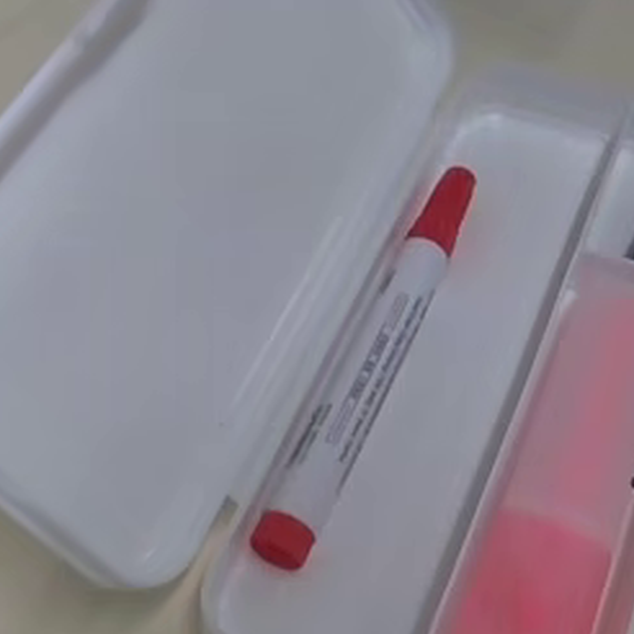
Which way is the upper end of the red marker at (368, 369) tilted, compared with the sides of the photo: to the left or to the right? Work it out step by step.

Ends: upper (467, 169); lower (272, 563)
Result: Right.

